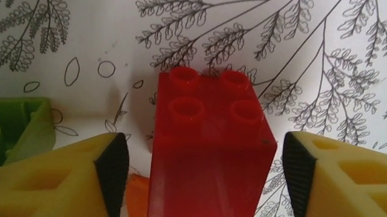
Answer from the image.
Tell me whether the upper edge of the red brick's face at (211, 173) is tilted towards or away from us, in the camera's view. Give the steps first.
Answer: Normal (right, down, forward): [0.04, 0.64, -0.76]
Result: towards us
